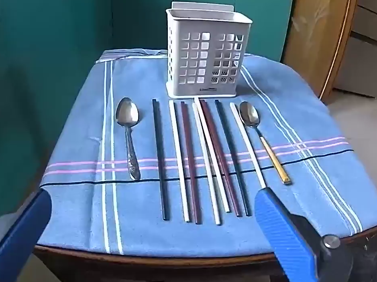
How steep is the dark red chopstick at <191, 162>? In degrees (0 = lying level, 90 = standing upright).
0 deg
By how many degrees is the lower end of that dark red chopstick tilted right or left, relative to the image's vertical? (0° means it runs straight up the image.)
right by 7 deg
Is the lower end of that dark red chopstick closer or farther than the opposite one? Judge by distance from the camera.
closer
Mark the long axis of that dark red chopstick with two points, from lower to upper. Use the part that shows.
<197, 223> and <183, 101>
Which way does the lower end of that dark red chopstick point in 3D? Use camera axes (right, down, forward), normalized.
[0.09, 0.68, -0.73]
